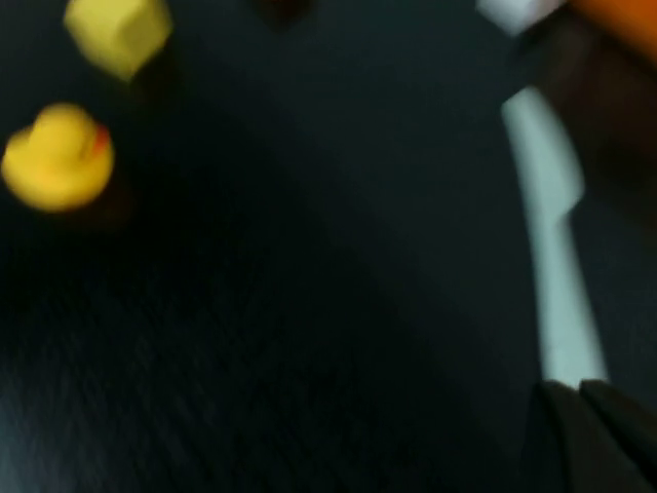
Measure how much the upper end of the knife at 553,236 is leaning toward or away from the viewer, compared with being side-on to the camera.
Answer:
26° away
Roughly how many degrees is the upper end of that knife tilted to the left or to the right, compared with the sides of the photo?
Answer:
7° left
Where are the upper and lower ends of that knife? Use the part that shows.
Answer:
534,86 and 573,386
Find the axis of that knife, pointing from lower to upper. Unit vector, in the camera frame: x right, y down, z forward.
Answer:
(0.03, -0.91, 0.42)
